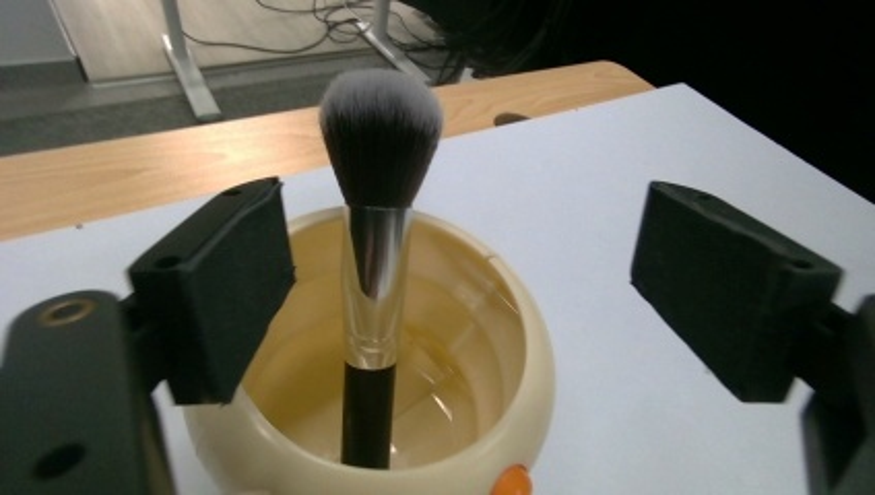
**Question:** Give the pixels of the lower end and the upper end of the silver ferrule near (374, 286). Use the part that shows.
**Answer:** (371, 368) and (377, 207)

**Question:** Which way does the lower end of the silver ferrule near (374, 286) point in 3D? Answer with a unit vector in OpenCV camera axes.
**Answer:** [-0.07, 0.97, 0.24]

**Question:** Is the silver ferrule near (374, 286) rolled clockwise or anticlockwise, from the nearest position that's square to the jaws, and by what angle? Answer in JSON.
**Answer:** {"direction": "clockwise", "degrees": 4}

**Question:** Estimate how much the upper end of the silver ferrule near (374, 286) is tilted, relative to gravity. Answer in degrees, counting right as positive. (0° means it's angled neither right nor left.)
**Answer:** -8

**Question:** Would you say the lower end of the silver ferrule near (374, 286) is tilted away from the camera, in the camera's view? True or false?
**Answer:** True.

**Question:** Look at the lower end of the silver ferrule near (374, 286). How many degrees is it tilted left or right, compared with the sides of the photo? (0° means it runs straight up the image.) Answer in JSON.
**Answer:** {"direction": "left", "degrees": 2}

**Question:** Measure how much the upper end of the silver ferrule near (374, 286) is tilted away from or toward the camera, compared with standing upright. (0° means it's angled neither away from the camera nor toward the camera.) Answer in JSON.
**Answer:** {"direction": "away", "degrees": 34}

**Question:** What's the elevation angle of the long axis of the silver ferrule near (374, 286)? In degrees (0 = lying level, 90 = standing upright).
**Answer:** 56 degrees.

